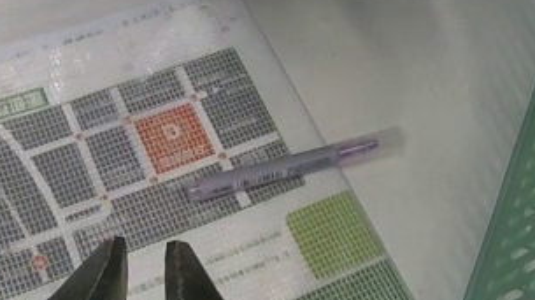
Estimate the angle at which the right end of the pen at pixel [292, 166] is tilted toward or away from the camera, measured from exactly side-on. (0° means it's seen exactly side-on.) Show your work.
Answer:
Ends: right [402, 137]; left [186, 193]
Axis, left to right (right, down, forward): [0.89, -0.22, 0.39]
Result: 26° away.
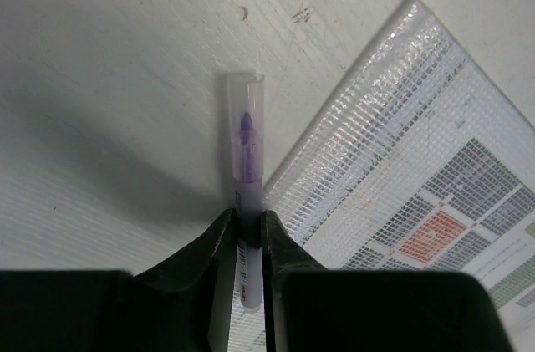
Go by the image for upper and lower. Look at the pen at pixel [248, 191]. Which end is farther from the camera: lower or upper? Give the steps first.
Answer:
Ends: upper [246, 73]; lower [250, 312]
Axis, lower to upper (right, down, forward): [0.01, -0.89, -0.45]
Result: Lower.
